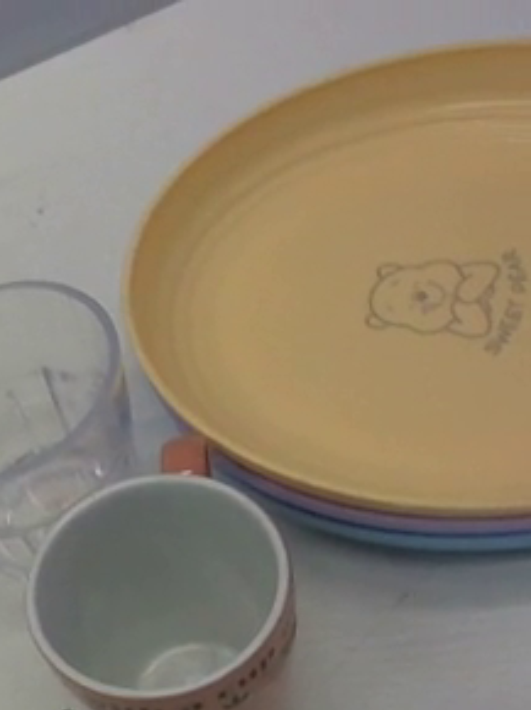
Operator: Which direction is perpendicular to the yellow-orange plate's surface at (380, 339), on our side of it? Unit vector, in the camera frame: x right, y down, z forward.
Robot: x=0.02, y=-0.66, z=-0.75
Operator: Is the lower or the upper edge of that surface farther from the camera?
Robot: The upper edge.
